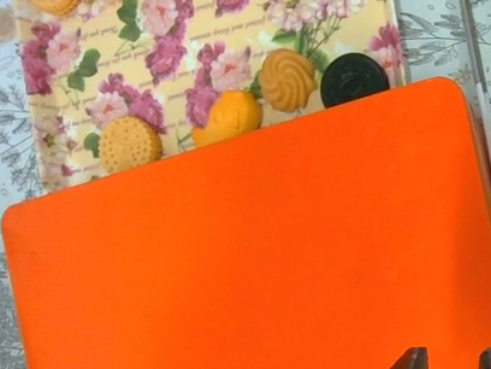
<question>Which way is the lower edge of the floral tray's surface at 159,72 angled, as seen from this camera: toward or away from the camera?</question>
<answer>toward</answer>
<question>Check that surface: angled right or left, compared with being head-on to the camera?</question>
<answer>left</answer>
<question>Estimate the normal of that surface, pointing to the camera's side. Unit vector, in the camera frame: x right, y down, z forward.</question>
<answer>[-0.54, -0.16, -0.83]</answer>
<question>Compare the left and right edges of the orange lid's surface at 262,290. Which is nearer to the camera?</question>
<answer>right</answer>
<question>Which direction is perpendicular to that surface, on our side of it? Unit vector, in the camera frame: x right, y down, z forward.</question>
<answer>[-0.55, -0.10, -0.83]</answer>
